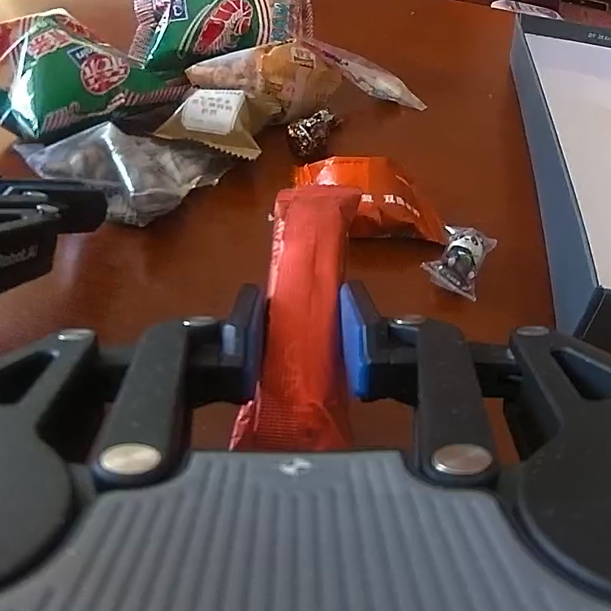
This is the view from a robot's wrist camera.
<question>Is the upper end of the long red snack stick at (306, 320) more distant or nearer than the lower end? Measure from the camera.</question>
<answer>More distant.</answer>
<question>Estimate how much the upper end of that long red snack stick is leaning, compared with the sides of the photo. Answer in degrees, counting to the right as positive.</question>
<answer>6</answer>
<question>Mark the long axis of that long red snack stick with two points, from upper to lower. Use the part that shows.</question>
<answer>(319, 183) and (292, 456)</answer>
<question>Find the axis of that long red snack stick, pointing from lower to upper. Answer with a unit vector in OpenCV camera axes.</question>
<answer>(0.08, -0.78, 0.62)</answer>
